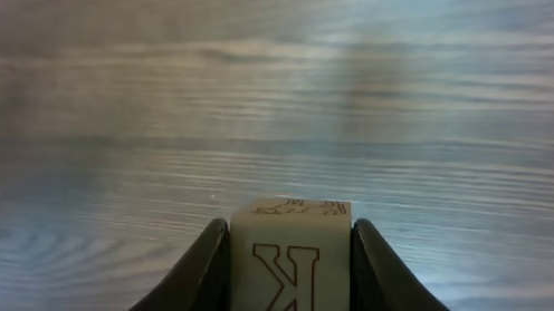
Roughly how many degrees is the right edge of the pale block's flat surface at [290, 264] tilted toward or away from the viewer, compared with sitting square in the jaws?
Toward by 5°.
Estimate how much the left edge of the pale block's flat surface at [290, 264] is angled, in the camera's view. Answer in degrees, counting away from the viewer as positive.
5
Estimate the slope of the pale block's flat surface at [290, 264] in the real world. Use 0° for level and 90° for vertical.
15°.
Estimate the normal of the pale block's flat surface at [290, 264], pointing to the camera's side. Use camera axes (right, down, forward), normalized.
(-0.13, 0.06, -0.99)
